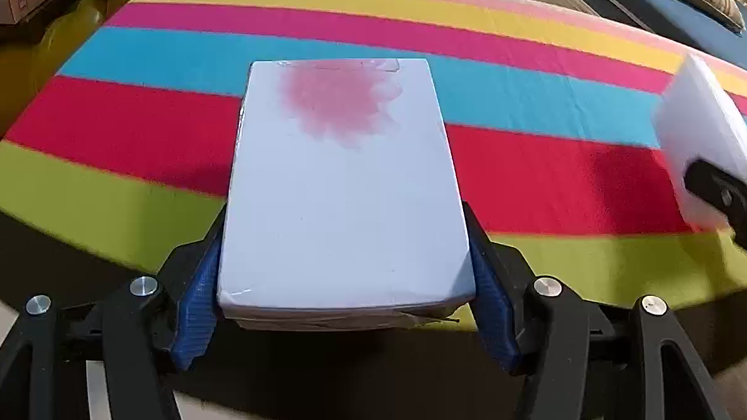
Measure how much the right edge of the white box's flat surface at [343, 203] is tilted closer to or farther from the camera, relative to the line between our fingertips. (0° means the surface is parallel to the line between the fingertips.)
farther by 1 deg
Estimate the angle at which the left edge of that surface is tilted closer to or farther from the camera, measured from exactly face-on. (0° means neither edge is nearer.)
closer by 2 deg
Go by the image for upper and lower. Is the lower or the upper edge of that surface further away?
upper
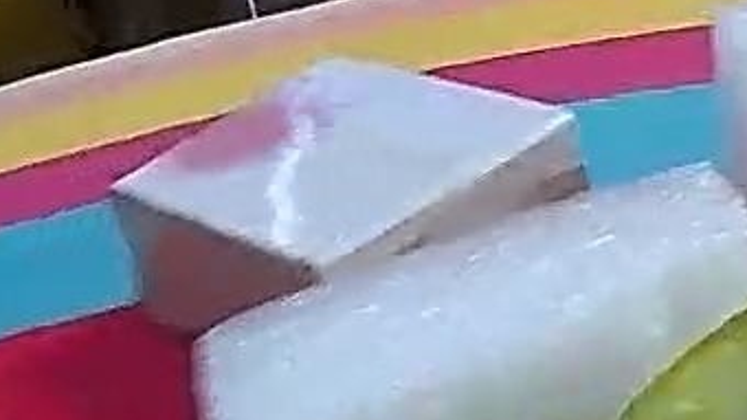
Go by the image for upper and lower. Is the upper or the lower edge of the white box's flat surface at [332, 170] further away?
upper
